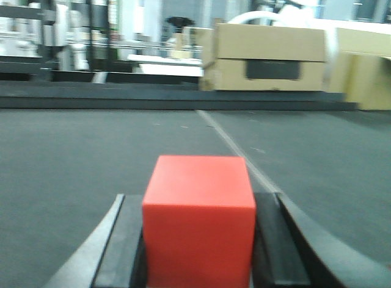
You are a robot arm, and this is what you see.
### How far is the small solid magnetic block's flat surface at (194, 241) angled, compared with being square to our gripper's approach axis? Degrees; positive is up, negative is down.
-2

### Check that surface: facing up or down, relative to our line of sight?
Down.

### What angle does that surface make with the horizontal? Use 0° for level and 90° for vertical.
87 degrees.

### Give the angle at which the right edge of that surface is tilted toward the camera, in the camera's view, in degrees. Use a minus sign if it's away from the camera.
-3

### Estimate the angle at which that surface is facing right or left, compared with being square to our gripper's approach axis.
Right by 2 degrees.

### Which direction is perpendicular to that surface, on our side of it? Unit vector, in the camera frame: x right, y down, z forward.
[0.04, 0.43, -0.90]

